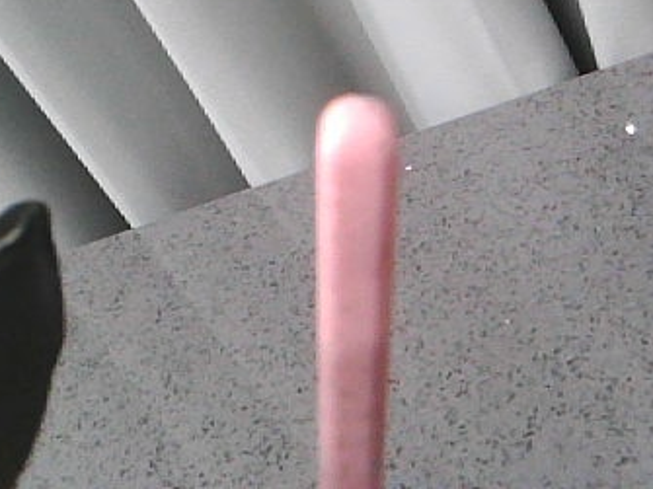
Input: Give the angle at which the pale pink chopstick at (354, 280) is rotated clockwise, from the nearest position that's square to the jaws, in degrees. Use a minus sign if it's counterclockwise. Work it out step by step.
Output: Ends: lower (355, 488); upper (354, 96)
Axis, upper to lower (right, down, forward): x=0.02, y=0.74, z=0.67
Fingers: x=0.04, y=-0.57, z=0.82
Result: 2
